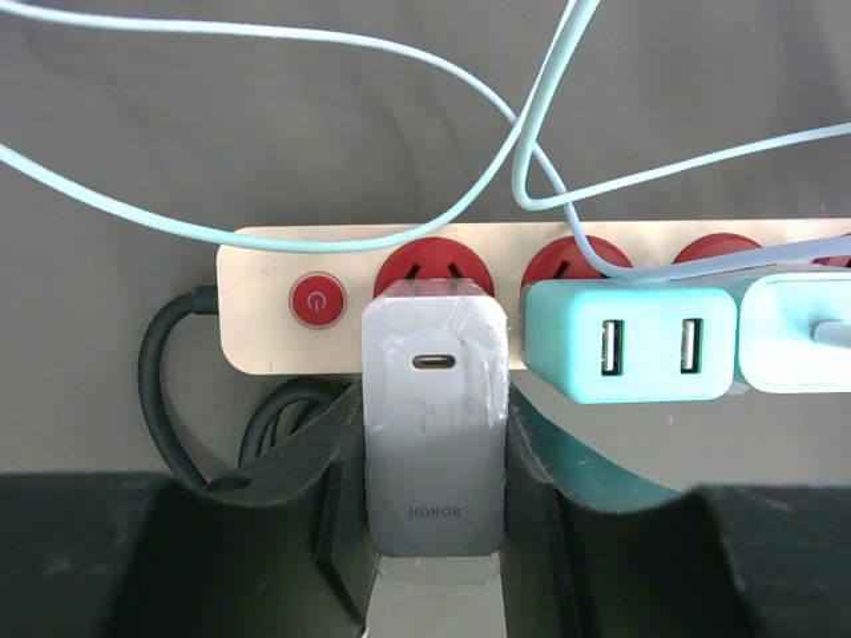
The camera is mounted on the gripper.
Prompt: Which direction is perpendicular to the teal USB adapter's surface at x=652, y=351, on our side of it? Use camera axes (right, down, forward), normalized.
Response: x=-0.02, y=0.12, z=-0.99

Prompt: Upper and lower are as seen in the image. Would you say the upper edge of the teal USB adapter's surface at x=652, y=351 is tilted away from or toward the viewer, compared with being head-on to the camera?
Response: toward

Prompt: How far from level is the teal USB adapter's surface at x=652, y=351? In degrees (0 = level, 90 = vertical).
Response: 22°

